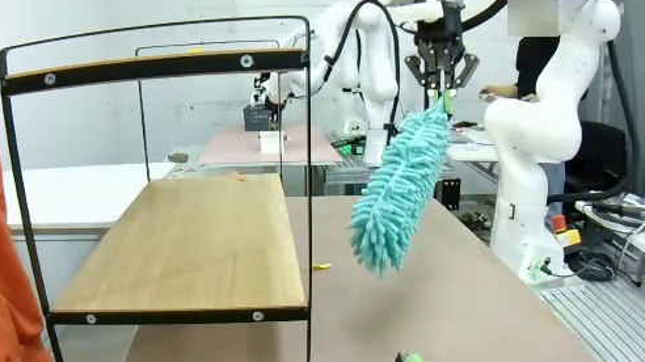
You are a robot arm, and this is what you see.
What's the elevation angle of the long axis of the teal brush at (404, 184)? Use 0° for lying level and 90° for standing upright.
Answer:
30 degrees
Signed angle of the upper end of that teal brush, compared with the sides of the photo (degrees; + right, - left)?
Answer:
26
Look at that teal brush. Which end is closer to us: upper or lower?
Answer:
the lower end
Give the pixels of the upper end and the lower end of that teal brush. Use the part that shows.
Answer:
(443, 99) and (361, 267)
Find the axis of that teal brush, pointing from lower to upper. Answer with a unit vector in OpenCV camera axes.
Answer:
x=0.44, y=-0.67, z=0.60
